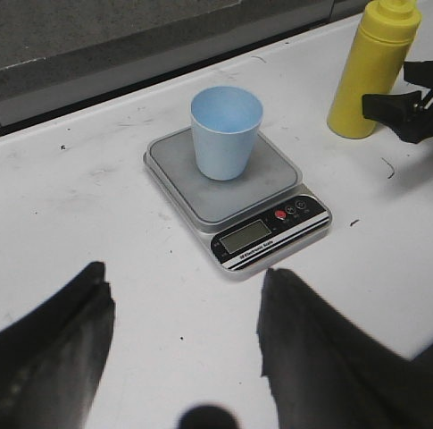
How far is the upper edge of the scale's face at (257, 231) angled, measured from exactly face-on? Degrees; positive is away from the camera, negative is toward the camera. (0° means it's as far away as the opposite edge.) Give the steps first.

Normal (right, down, forward): [0.14, -0.54, -0.83]
Result: 31

